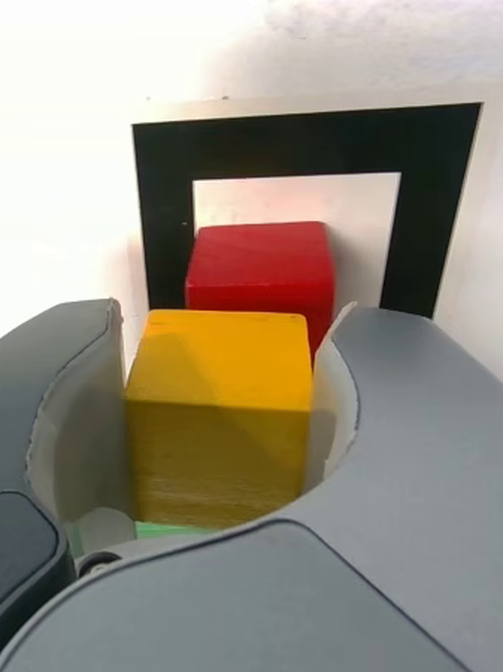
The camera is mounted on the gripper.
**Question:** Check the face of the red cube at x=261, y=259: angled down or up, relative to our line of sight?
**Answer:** Up.

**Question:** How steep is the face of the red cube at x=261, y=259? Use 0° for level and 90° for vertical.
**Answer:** 90 deg.

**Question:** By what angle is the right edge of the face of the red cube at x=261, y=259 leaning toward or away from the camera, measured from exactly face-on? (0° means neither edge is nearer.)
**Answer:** 1 deg toward.

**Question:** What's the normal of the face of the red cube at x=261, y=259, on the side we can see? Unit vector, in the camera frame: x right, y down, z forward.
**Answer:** x=-0.01, y=-0.84, z=-0.55

